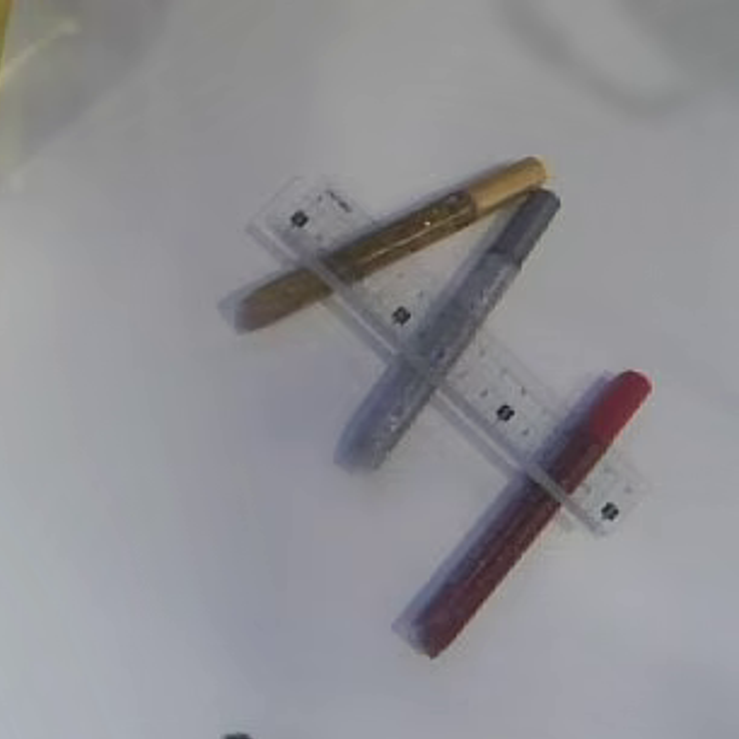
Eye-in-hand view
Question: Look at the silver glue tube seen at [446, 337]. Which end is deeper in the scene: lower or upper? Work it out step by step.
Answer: Ends: upper [553, 193]; lower [349, 468]
Axis, lower to upper (right, down, forward): x=0.52, y=-0.75, z=0.41
Result: Upper

